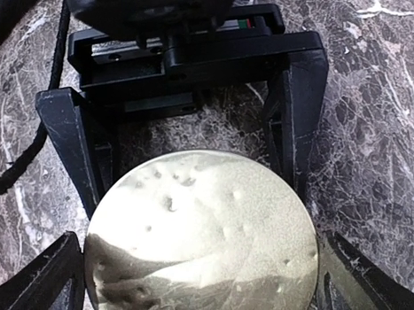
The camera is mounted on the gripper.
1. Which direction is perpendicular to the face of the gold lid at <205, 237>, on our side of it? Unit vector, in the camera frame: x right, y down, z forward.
x=0.01, y=-0.29, z=-0.96
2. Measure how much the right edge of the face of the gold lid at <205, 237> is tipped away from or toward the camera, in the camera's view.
0°
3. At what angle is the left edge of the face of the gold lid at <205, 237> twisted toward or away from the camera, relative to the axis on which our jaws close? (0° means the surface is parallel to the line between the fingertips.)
1° away
